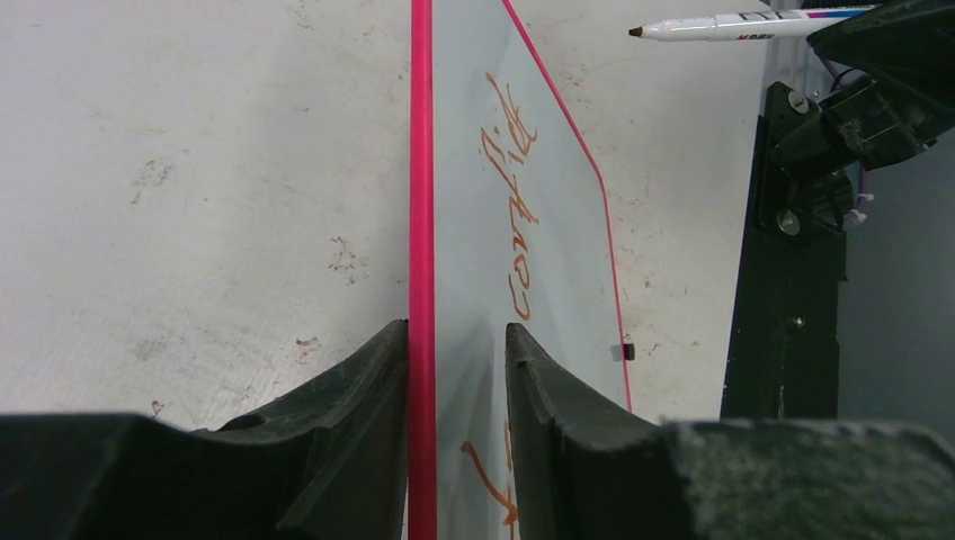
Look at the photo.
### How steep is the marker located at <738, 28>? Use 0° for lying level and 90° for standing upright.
18°

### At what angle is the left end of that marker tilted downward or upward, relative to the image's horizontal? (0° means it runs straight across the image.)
3° down

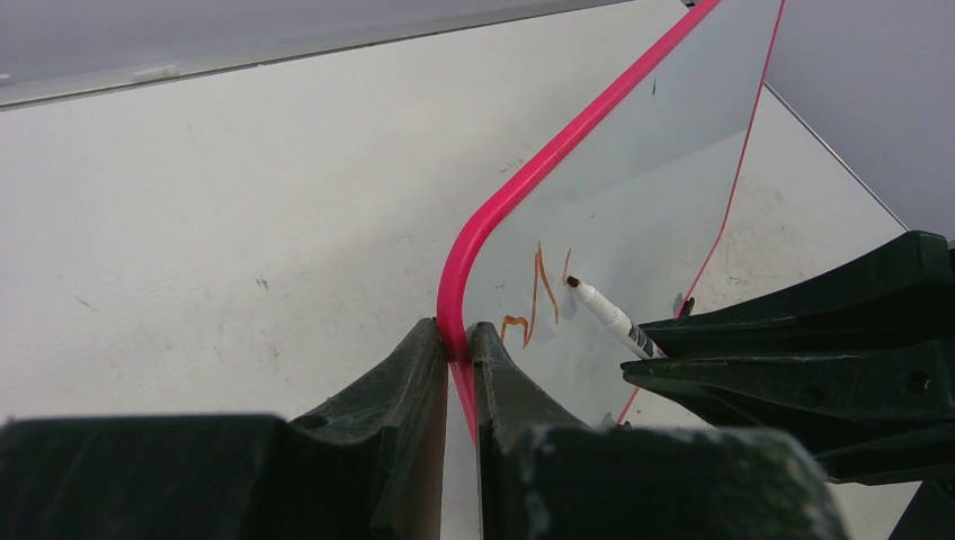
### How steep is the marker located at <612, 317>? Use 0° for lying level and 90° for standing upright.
25°

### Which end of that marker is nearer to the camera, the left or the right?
left

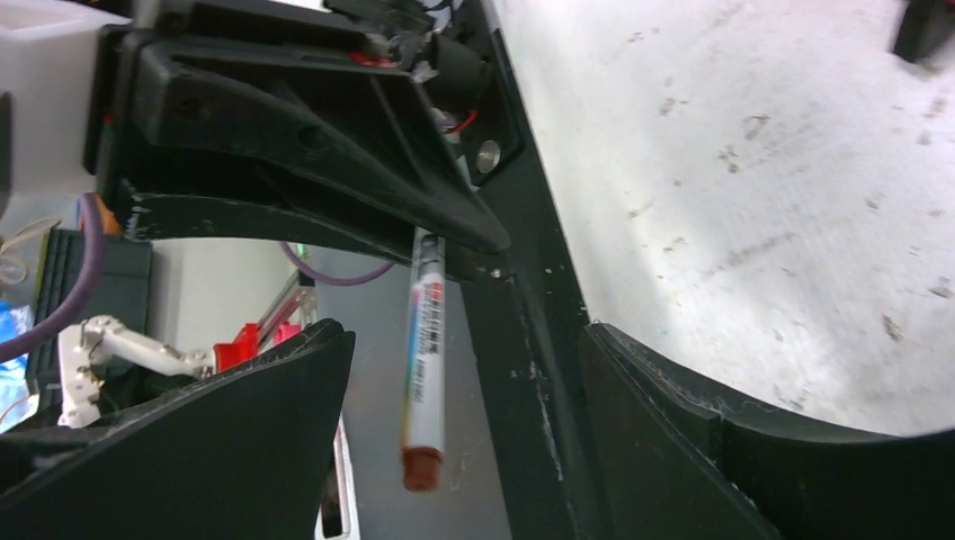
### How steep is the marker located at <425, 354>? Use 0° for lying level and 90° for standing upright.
20°

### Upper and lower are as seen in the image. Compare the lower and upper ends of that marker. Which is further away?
upper

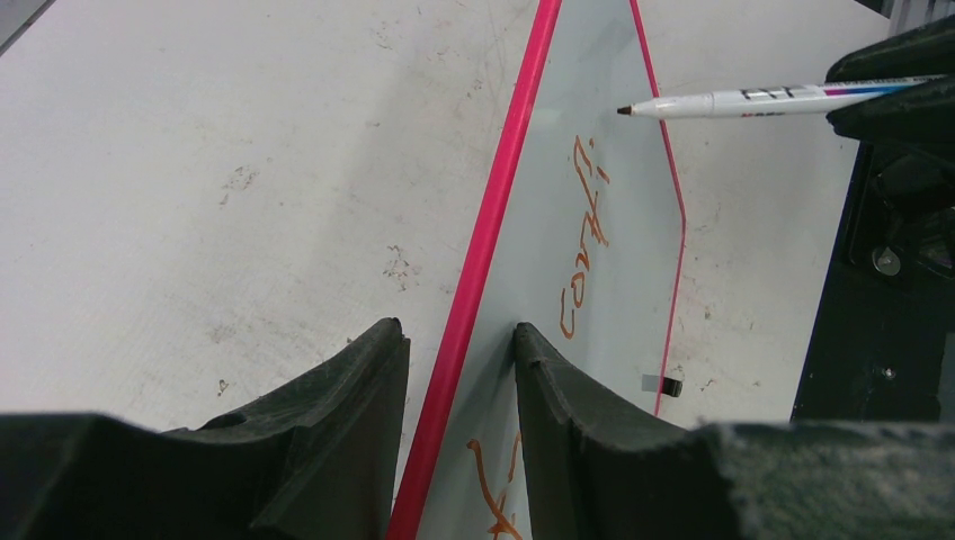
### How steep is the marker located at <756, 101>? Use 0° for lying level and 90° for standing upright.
21°

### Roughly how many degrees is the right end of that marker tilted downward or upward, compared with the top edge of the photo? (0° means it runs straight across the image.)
5° up

